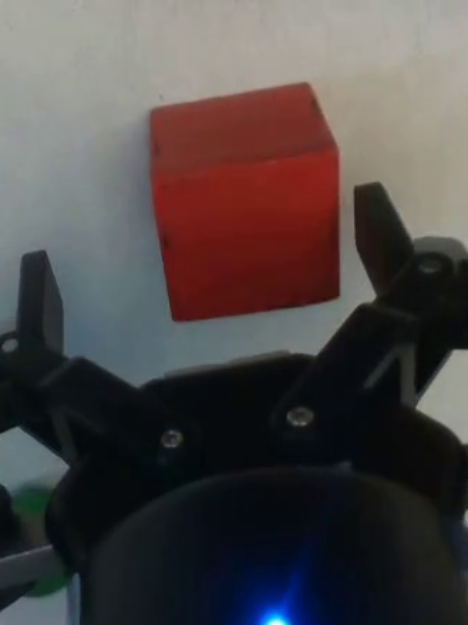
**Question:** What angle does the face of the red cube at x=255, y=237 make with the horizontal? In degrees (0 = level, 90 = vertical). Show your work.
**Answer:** Normal (right, down, forward): [0.08, 0.56, -0.82]
Up: [0.07, 0.57, -0.82]
Result: 0 degrees

